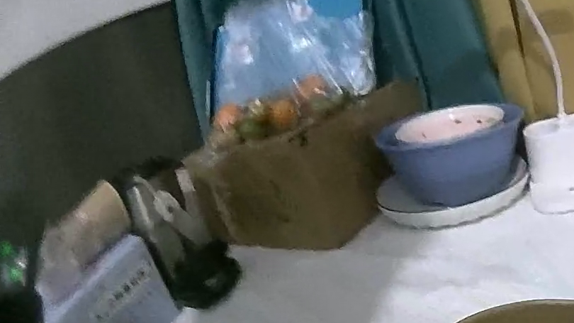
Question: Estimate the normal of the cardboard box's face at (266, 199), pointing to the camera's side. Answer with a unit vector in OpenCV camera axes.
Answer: (-0.68, 0.44, -0.59)

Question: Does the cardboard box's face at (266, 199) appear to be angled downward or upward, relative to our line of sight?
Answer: down

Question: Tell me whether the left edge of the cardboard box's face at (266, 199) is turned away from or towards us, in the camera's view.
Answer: away

